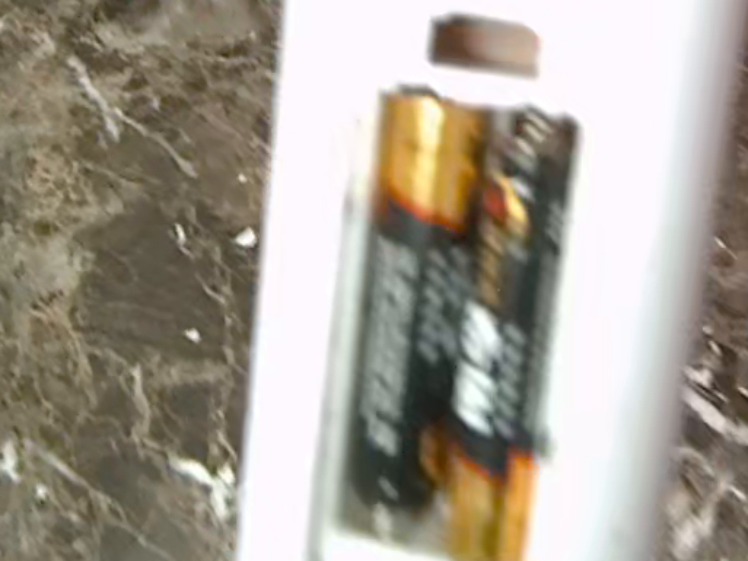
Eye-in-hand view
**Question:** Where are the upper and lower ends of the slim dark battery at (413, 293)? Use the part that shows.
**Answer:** (434, 92) and (391, 507)

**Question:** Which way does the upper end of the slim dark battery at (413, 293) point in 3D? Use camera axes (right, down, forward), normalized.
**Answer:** [0.09, -0.97, -0.24]

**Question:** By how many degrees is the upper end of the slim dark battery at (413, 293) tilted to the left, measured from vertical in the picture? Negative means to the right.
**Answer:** -6

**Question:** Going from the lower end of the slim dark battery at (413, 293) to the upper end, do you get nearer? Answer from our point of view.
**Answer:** yep

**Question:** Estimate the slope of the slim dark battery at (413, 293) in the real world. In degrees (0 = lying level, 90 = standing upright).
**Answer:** 35°

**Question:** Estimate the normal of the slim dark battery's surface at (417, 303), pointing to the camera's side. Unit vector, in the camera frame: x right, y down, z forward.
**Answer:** [-0.41, 0.19, -0.90]

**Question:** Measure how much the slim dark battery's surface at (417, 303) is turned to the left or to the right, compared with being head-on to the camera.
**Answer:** 22° to the left

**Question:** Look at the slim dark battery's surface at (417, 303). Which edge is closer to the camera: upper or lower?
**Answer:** the upper edge

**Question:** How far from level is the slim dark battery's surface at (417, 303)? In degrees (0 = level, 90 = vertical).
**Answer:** 35°

